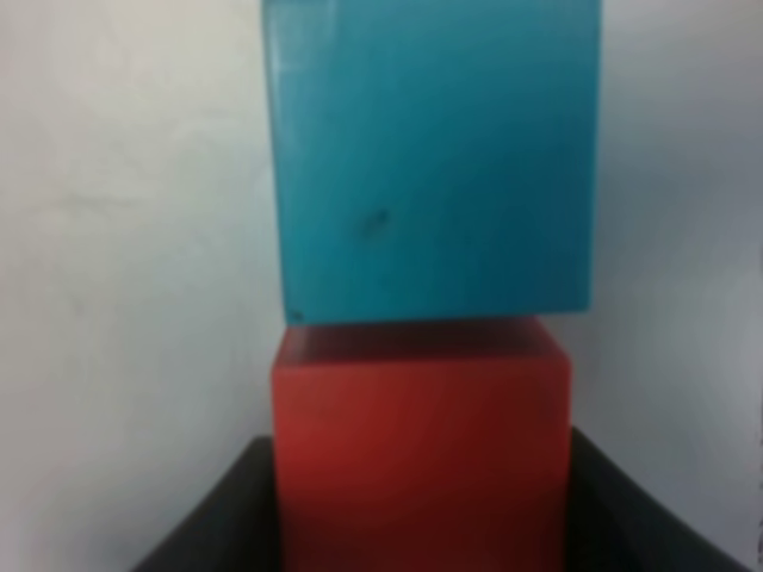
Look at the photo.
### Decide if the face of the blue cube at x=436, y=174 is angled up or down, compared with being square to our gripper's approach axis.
up

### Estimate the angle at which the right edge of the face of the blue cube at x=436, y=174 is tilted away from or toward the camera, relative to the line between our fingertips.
3° away

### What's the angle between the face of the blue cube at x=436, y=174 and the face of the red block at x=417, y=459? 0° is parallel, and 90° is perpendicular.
1°

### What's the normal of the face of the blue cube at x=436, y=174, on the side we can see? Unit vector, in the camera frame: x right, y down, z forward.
x=0.06, y=0.22, z=-0.97

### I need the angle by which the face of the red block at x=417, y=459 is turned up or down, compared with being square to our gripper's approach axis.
9° up

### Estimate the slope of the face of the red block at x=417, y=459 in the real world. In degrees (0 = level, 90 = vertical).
3°

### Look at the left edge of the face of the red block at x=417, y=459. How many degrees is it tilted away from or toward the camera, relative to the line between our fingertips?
2° toward

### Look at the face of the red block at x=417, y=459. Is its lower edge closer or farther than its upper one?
farther

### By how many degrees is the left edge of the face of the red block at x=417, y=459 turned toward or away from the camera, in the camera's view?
5° toward

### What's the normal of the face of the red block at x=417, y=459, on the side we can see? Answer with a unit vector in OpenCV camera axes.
x=0.03, y=0.22, z=-0.98

